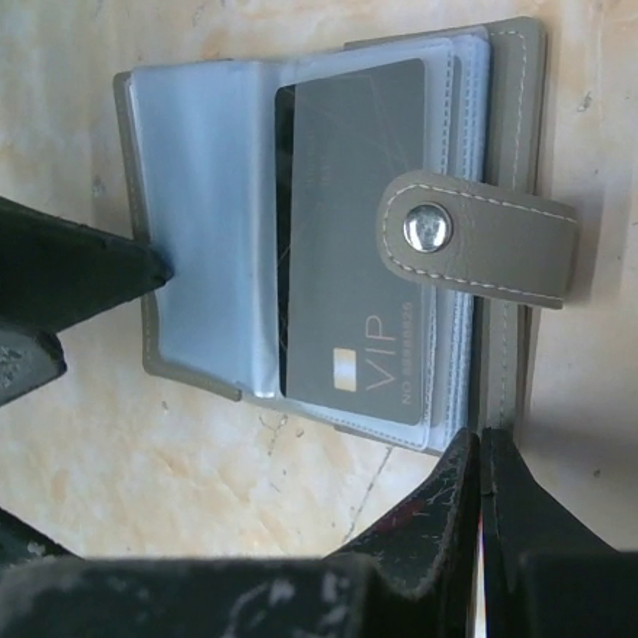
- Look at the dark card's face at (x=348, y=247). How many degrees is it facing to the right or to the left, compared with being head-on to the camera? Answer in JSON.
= {"direction": "left", "degrees": 45}
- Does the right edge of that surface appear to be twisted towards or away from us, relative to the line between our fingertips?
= Towards.
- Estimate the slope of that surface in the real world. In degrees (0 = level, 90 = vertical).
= 1 degree.
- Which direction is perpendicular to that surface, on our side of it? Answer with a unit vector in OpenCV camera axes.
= [-0.74, 0.09, -0.67]
